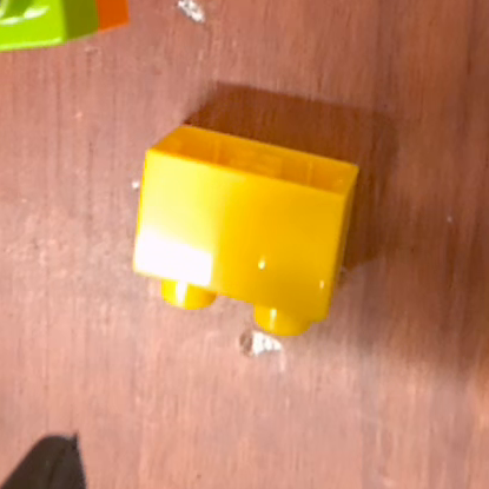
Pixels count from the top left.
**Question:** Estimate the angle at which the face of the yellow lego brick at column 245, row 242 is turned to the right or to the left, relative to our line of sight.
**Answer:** 15° left

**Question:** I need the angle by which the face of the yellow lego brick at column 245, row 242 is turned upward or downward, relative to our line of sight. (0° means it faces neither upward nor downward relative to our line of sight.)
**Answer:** 13° down

